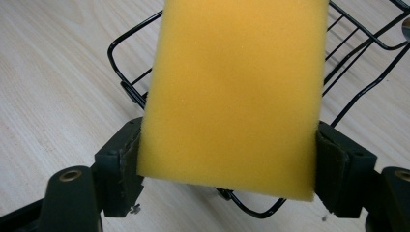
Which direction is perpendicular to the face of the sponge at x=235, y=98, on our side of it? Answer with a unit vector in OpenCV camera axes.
(-0.02, -0.05, -1.00)
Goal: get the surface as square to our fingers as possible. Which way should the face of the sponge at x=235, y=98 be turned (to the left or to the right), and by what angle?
Turn it 2° to the right
